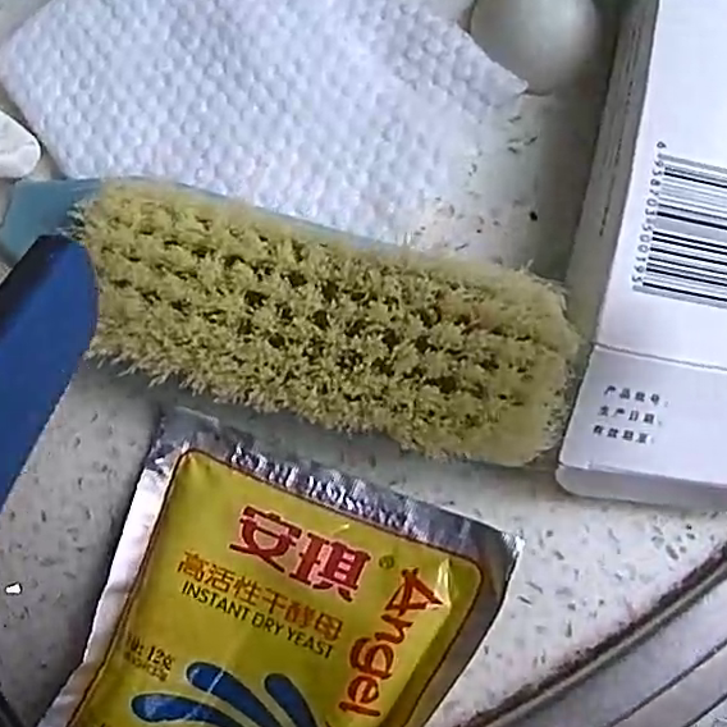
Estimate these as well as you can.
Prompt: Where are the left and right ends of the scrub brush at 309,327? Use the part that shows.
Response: 57,239 and 569,390

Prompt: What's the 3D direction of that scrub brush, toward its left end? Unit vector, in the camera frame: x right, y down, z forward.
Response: x=-0.96, y=-0.27, z=0.03

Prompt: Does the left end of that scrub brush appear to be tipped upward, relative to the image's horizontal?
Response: Yes

